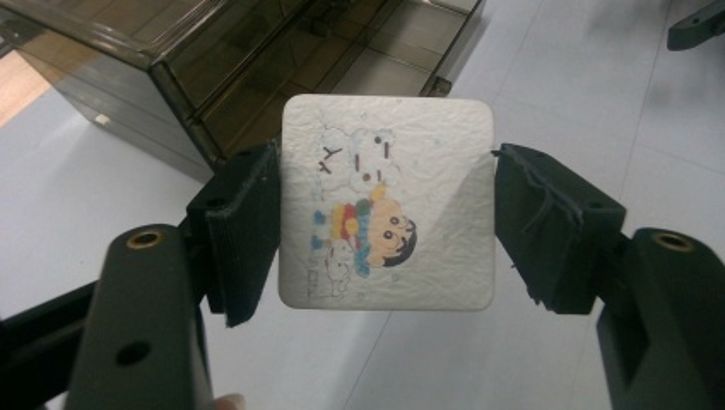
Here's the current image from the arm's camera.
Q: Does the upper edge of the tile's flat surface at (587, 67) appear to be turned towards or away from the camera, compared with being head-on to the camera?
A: away
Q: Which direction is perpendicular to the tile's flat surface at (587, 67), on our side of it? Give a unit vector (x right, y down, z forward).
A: (-0.02, -0.47, -0.88)
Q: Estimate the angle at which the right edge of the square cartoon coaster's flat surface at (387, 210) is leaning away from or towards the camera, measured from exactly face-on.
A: 4 degrees away
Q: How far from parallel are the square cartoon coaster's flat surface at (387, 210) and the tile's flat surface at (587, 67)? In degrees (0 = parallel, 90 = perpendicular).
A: 21 degrees
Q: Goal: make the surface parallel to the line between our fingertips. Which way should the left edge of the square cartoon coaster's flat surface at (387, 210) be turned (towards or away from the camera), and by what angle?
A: 0 degrees
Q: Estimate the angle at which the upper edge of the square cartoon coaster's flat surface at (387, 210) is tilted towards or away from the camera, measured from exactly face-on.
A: 7 degrees away
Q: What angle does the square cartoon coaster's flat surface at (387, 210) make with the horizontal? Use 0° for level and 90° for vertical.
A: 21 degrees
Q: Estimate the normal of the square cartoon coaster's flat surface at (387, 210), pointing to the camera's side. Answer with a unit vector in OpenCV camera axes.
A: (0.00, -0.13, -0.99)
